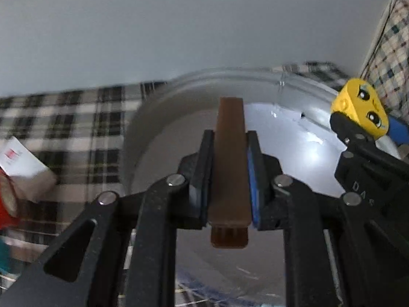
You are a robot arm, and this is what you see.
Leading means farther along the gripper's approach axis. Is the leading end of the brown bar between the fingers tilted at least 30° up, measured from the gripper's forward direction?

No

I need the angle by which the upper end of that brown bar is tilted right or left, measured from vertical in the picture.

1° right

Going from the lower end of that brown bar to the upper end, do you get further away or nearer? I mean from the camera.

Further away

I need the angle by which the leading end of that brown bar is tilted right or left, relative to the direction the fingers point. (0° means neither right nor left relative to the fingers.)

2° right

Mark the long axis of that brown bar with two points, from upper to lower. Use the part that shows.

(231, 97) and (228, 248)

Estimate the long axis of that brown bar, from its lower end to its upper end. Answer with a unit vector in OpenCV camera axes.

(0.11, -0.73, 0.68)

